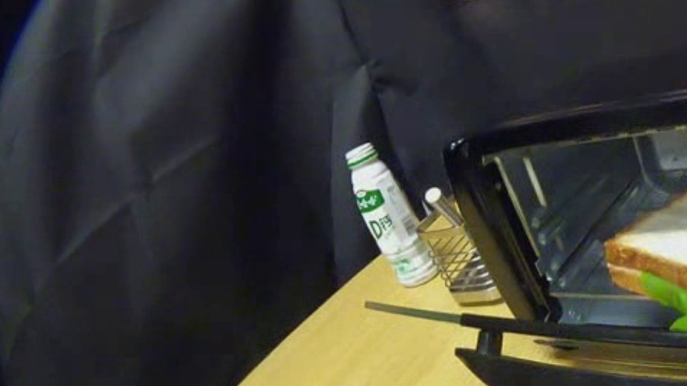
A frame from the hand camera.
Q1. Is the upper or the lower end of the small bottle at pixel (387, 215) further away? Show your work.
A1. Ends: upper (357, 145); lower (423, 283)
Axis, lower to upper (right, down, forward): x=-0.41, y=-0.90, z=-0.15
Result: the lower end

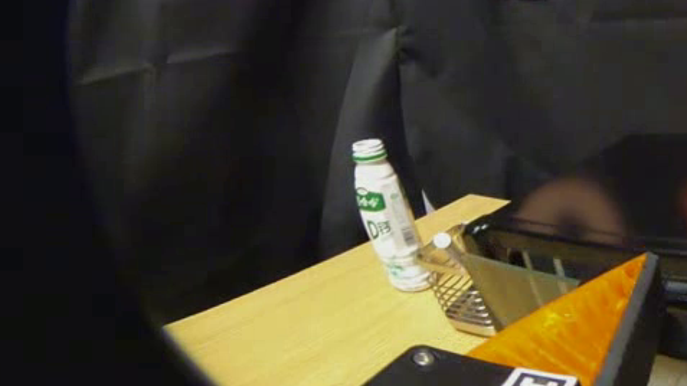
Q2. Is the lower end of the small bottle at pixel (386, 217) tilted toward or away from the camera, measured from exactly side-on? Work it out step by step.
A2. Ends: lower (414, 291); upper (366, 140)
Axis, upper to lower (right, down, forward): x=0.22, y=0.94, z=0.25
Result: away from the camera

